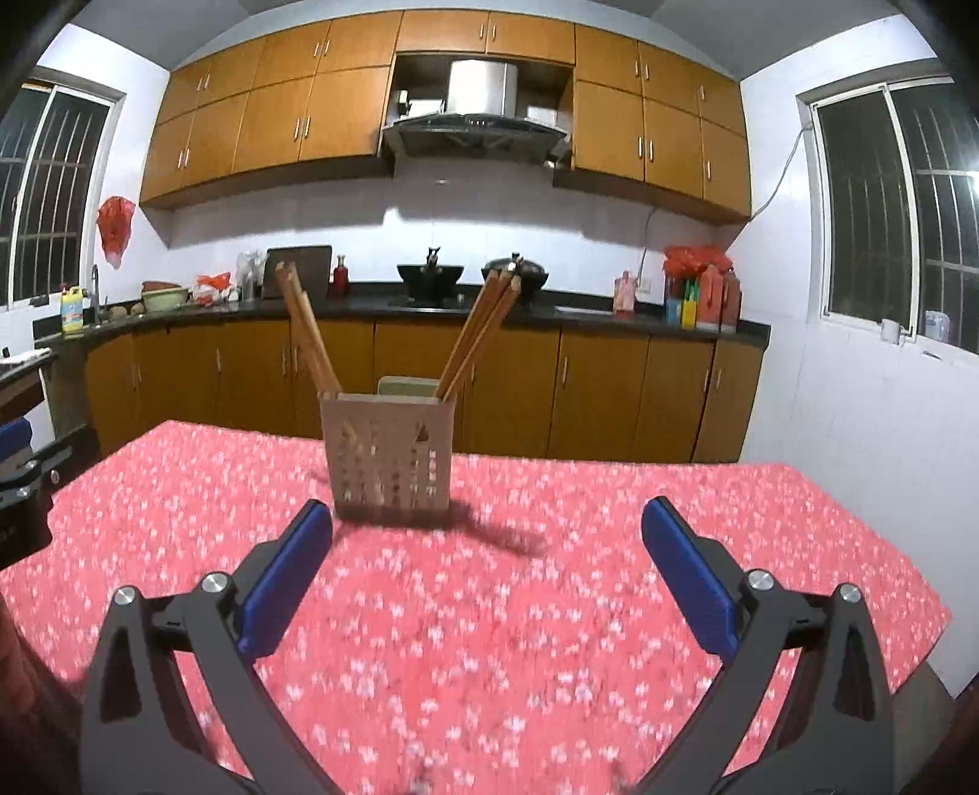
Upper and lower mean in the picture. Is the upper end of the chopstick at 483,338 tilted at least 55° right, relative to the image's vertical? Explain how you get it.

Ends: upper 521,278; lower 445,399
Result: No.

